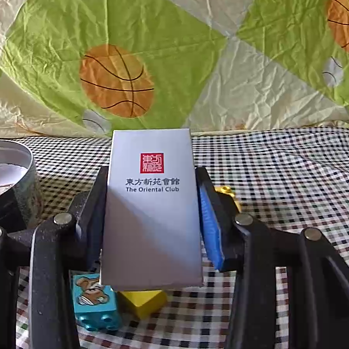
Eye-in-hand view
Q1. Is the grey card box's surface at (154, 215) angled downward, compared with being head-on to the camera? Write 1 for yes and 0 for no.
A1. 0

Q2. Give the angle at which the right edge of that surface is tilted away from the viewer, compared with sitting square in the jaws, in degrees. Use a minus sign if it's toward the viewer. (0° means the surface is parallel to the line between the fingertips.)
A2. -3

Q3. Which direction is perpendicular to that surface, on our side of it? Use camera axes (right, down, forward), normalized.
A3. [0.03, -0.43, -0.90]

